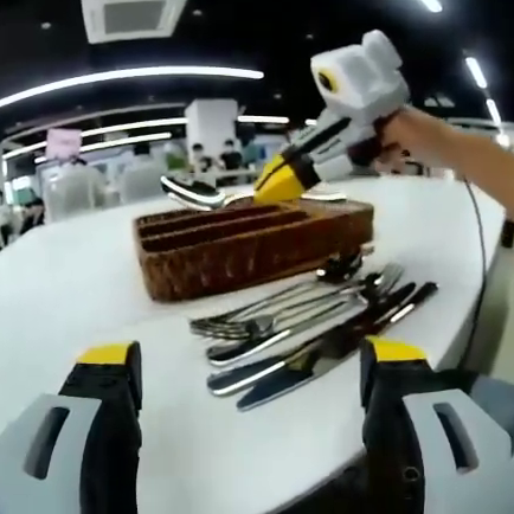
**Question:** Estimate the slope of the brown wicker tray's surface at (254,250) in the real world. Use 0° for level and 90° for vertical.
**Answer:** 83°

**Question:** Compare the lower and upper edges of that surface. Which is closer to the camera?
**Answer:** the upper edge

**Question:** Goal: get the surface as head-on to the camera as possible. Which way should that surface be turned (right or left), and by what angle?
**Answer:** turn it 29° left

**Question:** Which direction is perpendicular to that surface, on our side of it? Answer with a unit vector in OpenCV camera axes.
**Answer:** (0.48, 0.18, -0.86)

